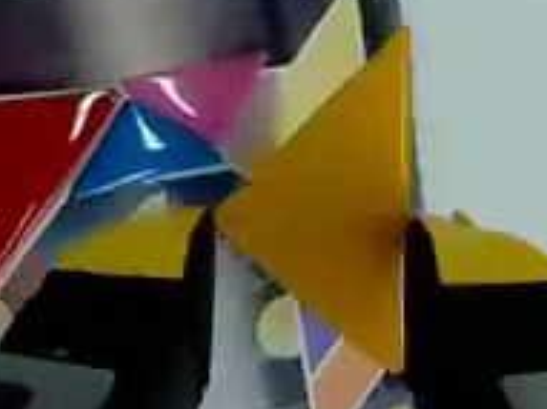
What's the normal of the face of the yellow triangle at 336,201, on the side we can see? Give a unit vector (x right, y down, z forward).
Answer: [0.00, 0.27, -0.96]
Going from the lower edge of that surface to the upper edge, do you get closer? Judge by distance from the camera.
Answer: Yes.
